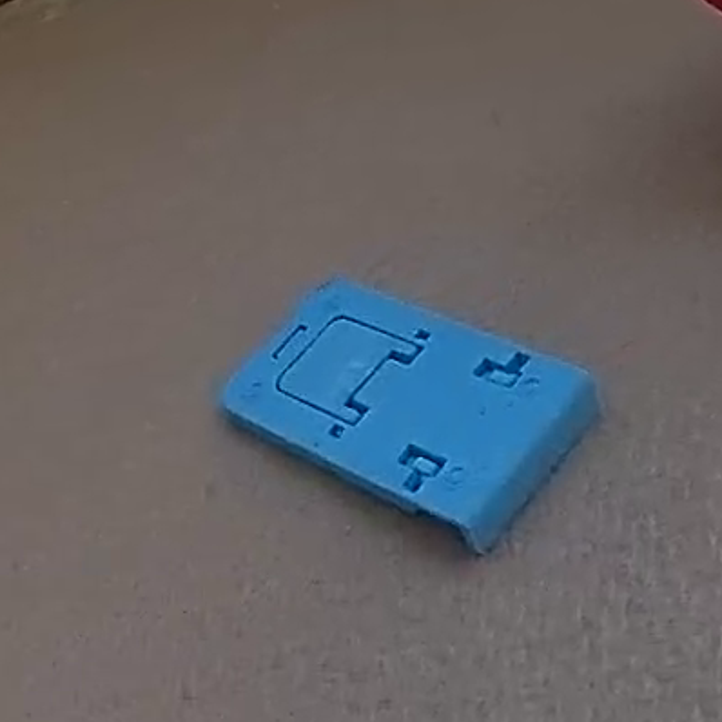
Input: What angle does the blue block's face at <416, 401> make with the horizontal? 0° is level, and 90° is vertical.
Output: 3 degrees
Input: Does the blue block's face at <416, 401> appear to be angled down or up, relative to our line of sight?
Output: up
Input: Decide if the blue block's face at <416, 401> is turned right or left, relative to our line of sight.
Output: left
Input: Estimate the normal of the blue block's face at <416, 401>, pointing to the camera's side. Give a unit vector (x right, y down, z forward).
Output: (-0.36, -0.69, -0.62)
